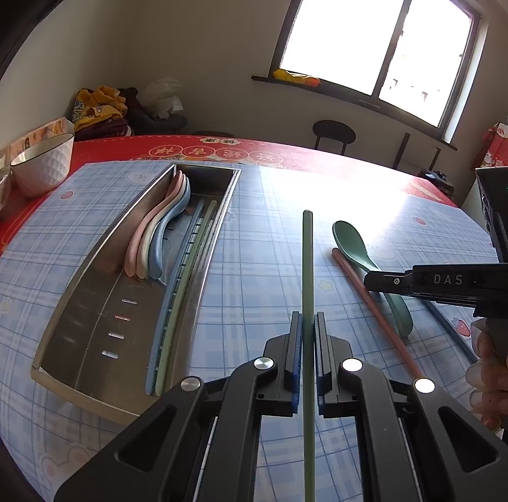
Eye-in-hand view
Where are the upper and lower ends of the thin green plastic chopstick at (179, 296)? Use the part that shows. (215, 201) and (157, 395)
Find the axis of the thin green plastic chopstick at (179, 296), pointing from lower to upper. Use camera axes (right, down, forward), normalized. (0.06, -0.63, 0.77)
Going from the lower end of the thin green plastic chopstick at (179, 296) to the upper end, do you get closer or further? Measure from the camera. further
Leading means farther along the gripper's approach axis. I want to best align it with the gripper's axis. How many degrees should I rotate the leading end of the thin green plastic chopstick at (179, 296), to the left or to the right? turn it right by 7 degrees
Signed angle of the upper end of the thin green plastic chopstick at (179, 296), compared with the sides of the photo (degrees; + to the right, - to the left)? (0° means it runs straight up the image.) 17
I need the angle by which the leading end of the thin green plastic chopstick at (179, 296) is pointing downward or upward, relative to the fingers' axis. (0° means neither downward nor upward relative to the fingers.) up by 25 degrees
